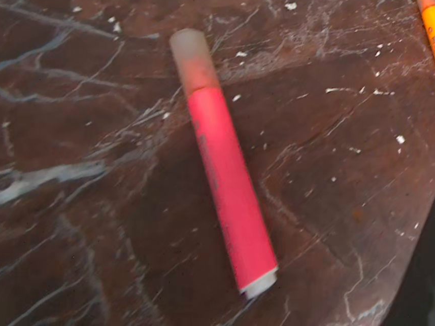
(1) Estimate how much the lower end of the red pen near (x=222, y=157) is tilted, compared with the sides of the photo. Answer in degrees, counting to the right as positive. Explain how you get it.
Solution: Ends: lower (x=260, y=293); upper (x=186, y=29)
Result: 16
